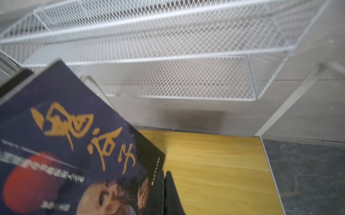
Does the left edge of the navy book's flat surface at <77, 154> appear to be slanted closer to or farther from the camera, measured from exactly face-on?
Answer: closer
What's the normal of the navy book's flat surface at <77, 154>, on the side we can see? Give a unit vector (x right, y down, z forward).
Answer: [0.87, -0.10, -0.49]
